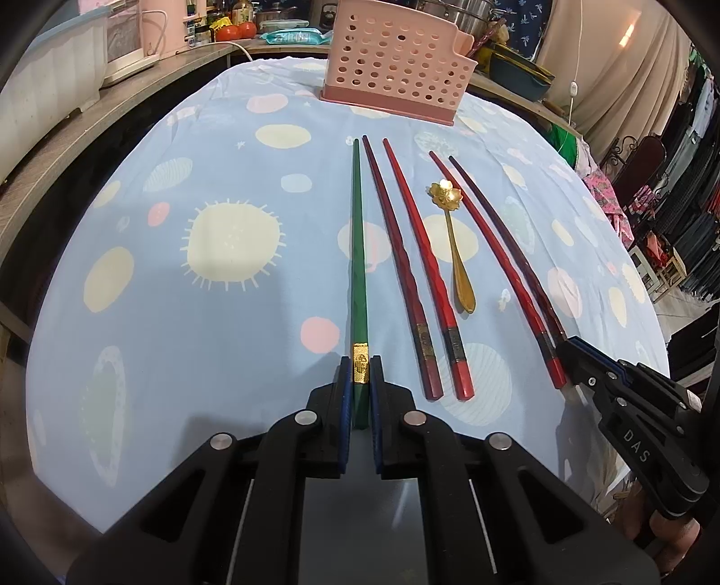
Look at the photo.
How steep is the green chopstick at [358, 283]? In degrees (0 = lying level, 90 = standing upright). 1°
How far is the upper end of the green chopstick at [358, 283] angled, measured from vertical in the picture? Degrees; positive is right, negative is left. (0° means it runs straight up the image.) -1
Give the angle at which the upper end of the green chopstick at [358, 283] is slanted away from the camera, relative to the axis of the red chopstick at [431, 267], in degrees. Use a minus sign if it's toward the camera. 2
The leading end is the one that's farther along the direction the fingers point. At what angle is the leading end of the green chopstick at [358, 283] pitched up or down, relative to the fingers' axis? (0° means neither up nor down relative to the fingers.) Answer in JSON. {"direction": "up", "degrees": 43}
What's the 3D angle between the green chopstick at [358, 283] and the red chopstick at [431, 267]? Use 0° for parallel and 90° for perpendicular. 6°
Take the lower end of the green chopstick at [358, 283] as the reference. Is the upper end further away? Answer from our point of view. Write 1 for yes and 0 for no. 1
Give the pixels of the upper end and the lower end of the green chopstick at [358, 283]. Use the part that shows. [355, 138] and [361, 428]
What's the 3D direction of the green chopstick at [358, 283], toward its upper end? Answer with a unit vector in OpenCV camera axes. (-0.02, -0.85, 0.53)
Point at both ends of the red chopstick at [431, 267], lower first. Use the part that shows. [466, 400] and [384, 139]
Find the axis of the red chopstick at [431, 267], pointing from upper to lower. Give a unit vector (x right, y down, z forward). (0.12, 0.86, -0.50)
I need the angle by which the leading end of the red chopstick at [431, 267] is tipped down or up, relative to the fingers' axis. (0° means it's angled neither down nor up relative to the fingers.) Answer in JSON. {"direction": "up", "degrees": 44}
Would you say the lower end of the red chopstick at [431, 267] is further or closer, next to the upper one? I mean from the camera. Closer
